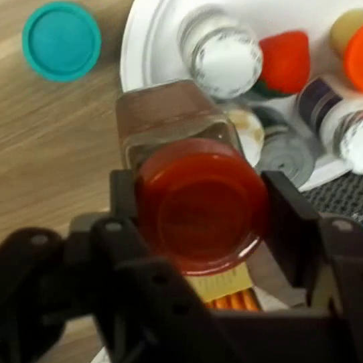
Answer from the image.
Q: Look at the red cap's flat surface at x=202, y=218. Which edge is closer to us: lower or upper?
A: Upper.
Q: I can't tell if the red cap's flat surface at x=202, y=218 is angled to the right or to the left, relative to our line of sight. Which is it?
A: Right.
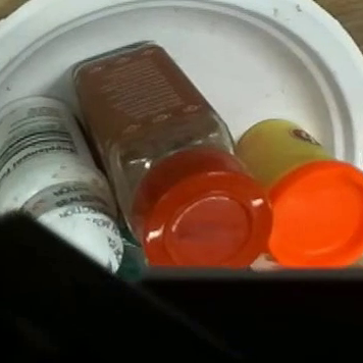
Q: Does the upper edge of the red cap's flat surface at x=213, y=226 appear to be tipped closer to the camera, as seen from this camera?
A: Yes.
